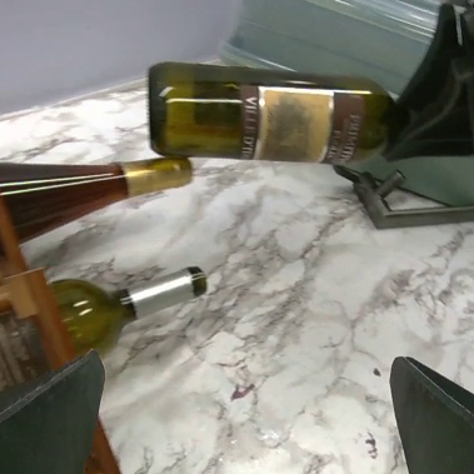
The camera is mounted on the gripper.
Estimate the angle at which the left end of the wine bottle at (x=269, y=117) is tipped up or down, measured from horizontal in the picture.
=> Up by 4°.
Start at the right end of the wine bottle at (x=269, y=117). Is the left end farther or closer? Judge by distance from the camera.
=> Closer.
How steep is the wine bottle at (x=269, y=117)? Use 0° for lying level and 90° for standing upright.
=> 3°.
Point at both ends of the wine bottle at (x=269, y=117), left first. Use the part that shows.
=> (x=148, y=108) and (x=389, y=126)
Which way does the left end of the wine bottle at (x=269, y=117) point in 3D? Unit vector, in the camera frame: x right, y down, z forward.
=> [-1.00, -0.03, -0.09]
